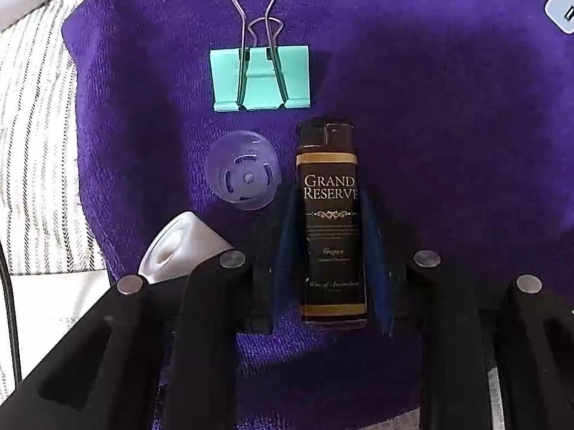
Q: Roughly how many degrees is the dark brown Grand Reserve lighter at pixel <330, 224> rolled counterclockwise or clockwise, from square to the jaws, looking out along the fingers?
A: 6° counterclockwise
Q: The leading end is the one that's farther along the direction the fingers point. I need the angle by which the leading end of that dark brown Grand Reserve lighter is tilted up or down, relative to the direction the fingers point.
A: 46° up
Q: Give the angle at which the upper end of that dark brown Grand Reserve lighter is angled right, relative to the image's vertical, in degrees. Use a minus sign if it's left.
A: -4
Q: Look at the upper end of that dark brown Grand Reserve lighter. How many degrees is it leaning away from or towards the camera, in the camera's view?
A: 10° away from the camera
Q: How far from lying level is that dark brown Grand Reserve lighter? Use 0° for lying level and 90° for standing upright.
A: 2°
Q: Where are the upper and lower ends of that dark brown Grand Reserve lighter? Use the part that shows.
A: <323, 119> and <339, 329>
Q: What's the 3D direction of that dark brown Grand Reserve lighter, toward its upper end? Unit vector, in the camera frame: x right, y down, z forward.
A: [-0.03, -0.98, 0.20]
